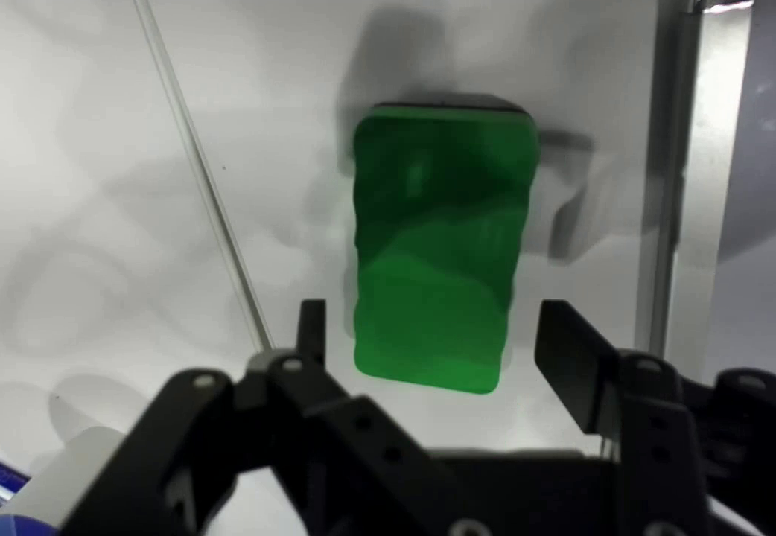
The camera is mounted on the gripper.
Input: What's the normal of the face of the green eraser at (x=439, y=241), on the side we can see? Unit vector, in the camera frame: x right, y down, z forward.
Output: (-0.19, 0.47, -0.86)
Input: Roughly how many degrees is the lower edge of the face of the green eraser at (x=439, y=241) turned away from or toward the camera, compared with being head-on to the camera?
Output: away by 25°
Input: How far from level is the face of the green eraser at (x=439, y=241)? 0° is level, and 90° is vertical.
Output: 1°
